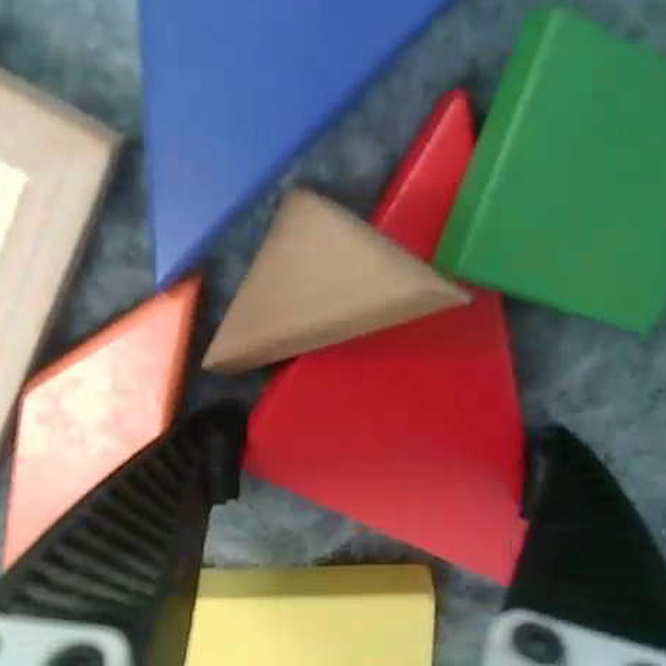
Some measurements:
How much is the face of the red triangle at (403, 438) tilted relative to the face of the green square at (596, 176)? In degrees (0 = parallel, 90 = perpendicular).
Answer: 10°
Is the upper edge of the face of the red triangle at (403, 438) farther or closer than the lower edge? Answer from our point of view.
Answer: Closer
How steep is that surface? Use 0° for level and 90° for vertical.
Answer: 1°
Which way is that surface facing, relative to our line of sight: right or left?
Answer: Right
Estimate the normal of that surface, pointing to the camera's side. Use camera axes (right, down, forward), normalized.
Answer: [0.07, 0.37, -0.93]
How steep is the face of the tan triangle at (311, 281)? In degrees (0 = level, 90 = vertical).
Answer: 54°
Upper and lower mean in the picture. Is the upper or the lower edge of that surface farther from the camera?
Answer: The upper edge
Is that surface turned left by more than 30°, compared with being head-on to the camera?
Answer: Yes
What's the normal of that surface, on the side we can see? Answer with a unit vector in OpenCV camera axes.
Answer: [-0.69, -0.11, -0.72]
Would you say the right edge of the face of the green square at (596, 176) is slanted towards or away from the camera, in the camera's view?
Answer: Away from the camera
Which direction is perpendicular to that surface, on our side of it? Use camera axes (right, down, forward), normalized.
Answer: [0.25, 0.33, -0.91]
